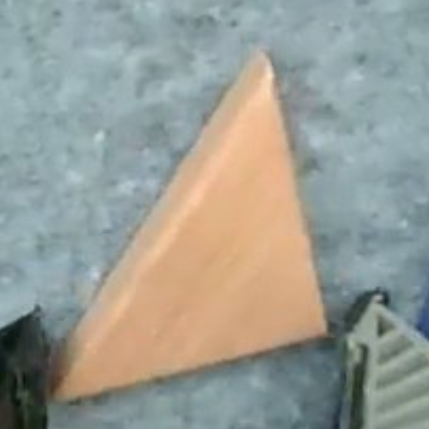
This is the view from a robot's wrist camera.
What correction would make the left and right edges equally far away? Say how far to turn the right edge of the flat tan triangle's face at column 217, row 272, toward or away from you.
Turn it 6° toward me.
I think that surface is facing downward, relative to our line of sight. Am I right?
Yes.
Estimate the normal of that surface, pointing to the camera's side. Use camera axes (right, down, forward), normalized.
(0.09, 0.42, -0.90)
